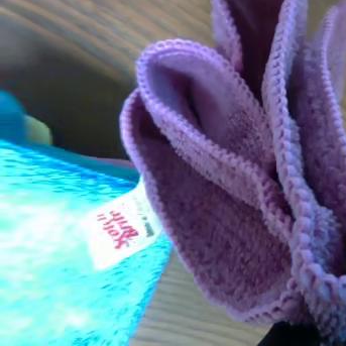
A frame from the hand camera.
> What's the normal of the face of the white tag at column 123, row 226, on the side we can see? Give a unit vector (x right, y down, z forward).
x=-0.12, y=0.18, z=-0.98
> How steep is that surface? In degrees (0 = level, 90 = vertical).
10°
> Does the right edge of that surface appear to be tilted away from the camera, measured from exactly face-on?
No
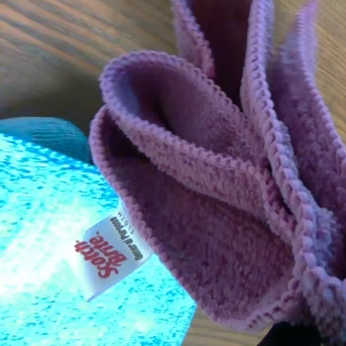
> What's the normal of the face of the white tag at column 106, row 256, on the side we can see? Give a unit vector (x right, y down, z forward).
x=-0.04, y=0.27, z=-0.96
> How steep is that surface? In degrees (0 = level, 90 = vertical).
16°
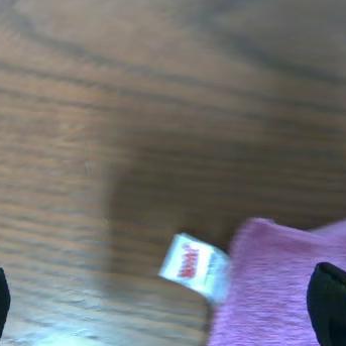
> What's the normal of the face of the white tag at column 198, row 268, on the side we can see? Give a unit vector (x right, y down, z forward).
x=0.00, y=-0.18, z=-0.98
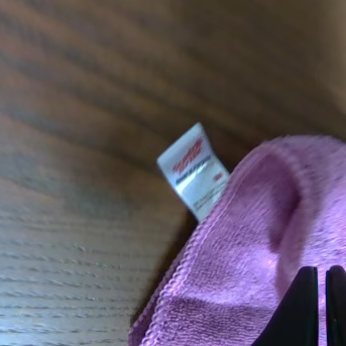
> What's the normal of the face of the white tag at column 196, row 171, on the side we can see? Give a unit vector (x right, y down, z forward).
x=0.20, y=0.13, z=-0.97
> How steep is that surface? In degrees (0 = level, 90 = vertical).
2°
